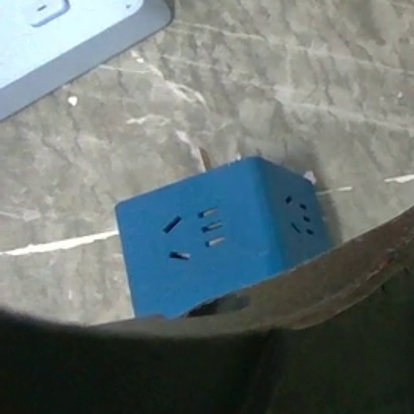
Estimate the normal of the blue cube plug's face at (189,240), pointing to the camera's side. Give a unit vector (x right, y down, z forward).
x=-0.51, y=-0.16, z=-0.85

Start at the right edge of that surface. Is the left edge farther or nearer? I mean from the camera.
Farther

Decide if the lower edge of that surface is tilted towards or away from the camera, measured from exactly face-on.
Towards the camera

